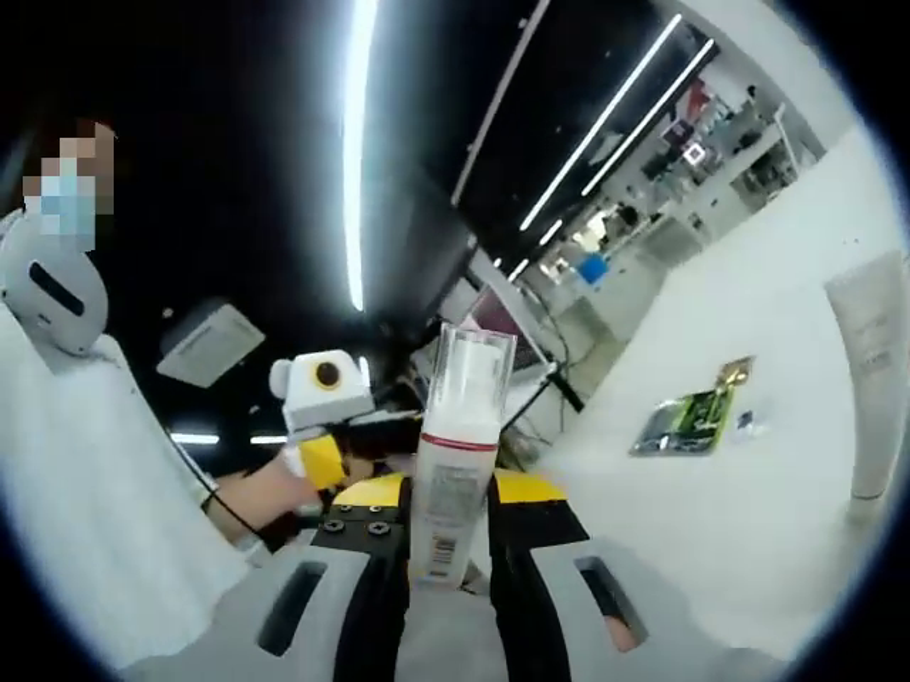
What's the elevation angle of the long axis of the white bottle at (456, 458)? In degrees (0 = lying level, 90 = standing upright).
42°
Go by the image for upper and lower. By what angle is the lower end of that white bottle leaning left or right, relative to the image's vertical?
left by 10°
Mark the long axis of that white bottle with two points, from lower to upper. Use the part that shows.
(433, 584) and (476, 329)
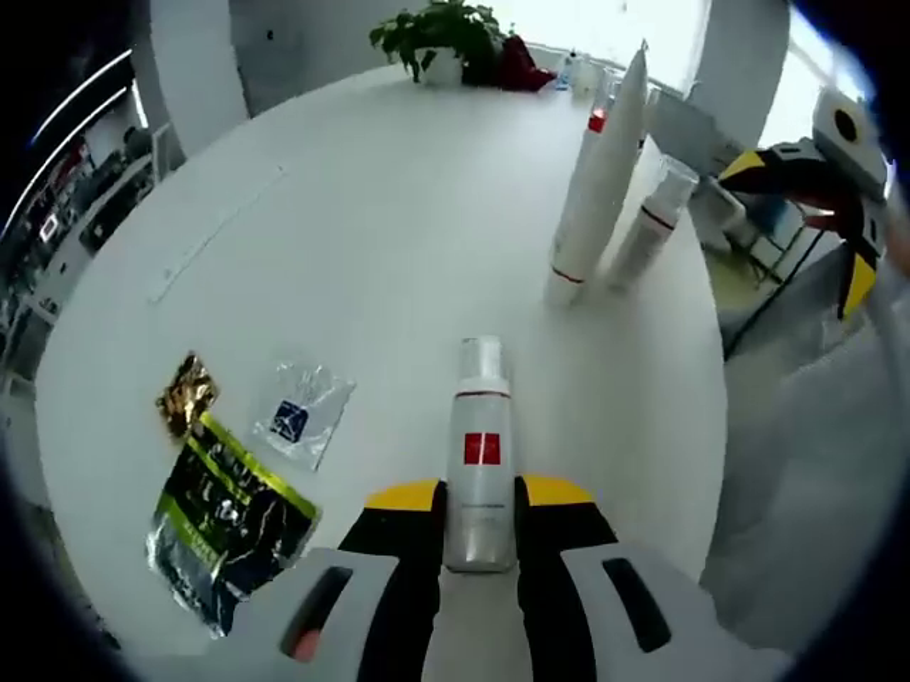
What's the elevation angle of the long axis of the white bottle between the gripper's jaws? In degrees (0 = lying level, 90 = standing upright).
19°
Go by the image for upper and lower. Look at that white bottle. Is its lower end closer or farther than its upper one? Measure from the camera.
closer
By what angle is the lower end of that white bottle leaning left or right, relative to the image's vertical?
left by 1°
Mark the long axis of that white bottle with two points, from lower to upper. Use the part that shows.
(478, 572) and (482, 337)
